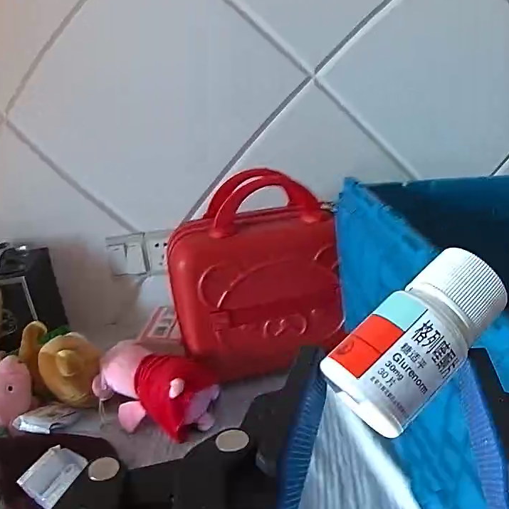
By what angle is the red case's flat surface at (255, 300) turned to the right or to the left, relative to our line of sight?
To the right by 9 degrees.
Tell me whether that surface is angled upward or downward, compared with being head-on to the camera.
Downward.
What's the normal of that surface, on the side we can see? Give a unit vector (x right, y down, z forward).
[0.14, 0.33, -0.94]
